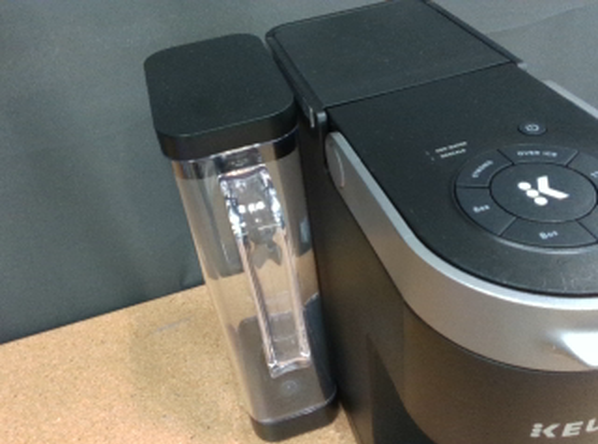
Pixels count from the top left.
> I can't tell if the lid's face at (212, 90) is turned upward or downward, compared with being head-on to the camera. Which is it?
up
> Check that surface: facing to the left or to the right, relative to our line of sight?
left
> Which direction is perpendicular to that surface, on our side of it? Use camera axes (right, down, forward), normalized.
x=-0.12, y=-0.76, z=-0.64
